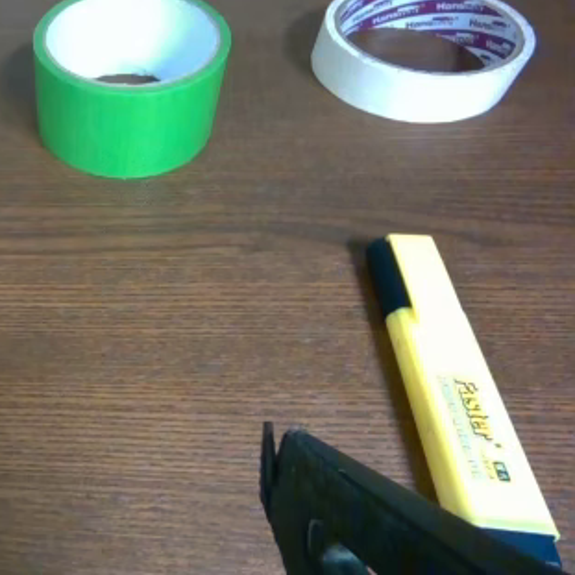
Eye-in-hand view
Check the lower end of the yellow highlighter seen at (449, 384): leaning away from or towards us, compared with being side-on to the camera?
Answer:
towards
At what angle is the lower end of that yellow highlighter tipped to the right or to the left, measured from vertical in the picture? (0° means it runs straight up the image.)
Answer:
20 degrees right
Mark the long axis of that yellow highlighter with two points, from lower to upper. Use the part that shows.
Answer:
(518, 565) and (394, 234)
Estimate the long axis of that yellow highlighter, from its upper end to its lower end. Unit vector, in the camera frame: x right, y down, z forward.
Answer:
x=0.14, y=0.82, z=-0.55
